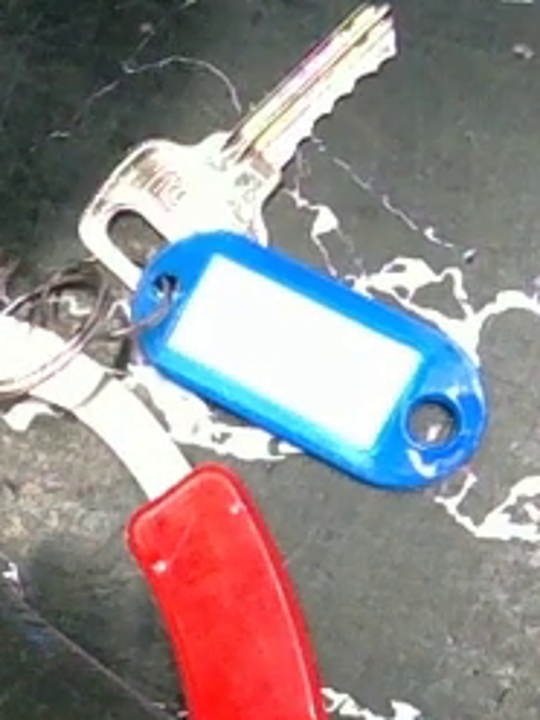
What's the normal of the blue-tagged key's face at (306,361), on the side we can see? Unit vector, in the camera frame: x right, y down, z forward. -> x=0.05, y=-0.15, z=-0.99
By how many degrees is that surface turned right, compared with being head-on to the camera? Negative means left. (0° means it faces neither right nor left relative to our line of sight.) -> 4
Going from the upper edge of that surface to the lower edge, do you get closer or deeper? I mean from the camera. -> Closer
